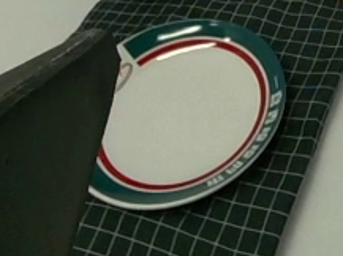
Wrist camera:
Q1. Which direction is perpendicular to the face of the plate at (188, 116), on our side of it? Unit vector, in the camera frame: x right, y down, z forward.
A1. x=-0.31, y=-0.55, z=-0.78

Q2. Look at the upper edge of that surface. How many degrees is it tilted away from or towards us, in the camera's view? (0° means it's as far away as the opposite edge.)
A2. away by 36 deg

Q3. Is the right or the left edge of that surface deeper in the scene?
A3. left

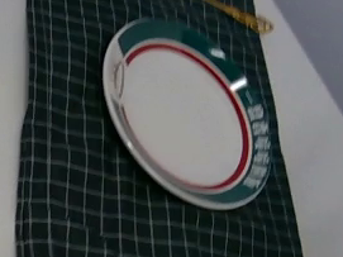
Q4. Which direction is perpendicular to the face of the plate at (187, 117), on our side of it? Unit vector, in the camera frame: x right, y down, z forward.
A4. x=0.62, y=-0.45, z=-0.64

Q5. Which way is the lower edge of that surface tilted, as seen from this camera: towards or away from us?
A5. towards

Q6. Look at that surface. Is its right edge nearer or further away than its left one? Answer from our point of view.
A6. further away

